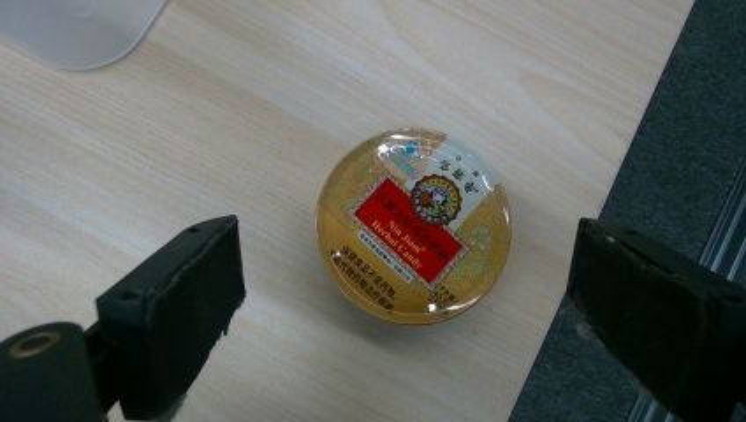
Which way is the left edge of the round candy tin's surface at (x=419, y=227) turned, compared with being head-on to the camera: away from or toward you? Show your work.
Normal (right, down, forward): (0.07, -0.10, -0.99)
Result: toward
